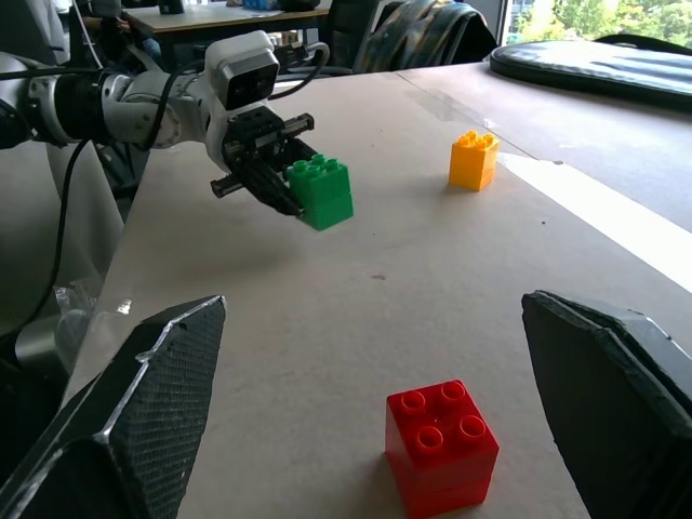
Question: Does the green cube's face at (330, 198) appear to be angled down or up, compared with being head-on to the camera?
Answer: down

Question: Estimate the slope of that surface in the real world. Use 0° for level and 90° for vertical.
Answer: 89°

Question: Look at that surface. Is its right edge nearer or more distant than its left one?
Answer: more distant

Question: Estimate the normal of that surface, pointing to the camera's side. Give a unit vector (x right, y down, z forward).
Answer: [0.47, 0.49, -0.74]

